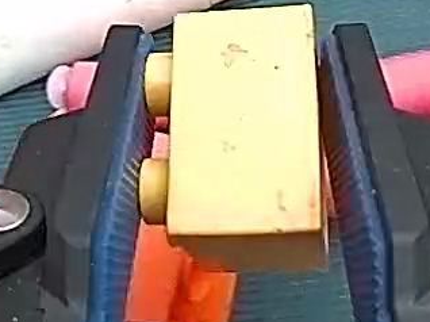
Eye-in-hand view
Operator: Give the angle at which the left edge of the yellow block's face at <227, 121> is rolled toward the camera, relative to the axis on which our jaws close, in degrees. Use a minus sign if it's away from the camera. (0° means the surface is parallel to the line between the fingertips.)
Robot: -6
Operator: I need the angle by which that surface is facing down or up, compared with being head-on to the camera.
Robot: 23° up
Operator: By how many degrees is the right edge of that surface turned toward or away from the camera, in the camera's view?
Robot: 7° toward
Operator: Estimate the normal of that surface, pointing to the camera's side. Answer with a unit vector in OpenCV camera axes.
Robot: (-0.12, -0.35, -0.93)
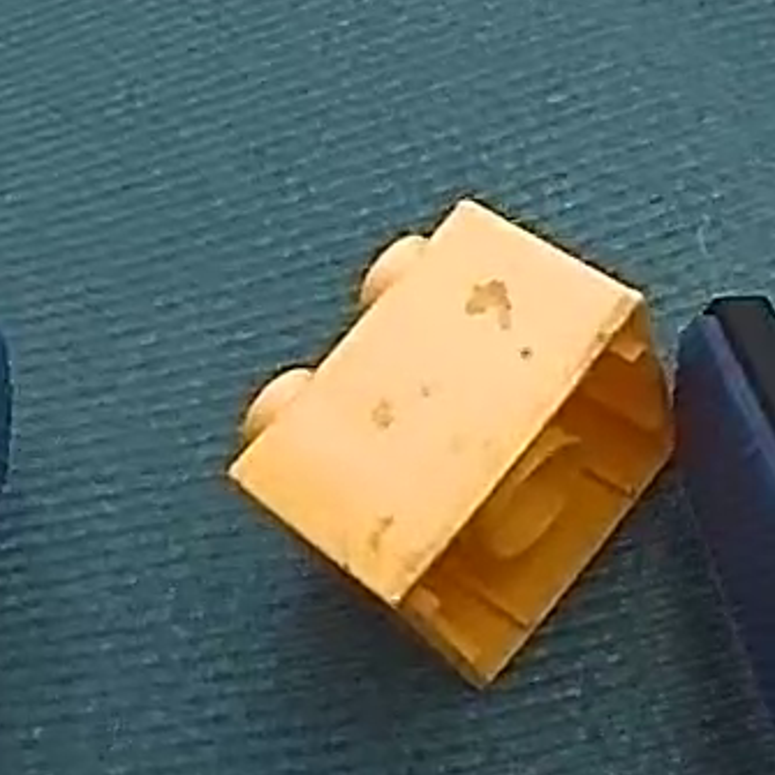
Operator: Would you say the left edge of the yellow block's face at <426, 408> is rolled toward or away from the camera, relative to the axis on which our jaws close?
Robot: away
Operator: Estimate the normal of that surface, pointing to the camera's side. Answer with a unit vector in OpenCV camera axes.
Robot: (-0.25, -0.39, -0.89)
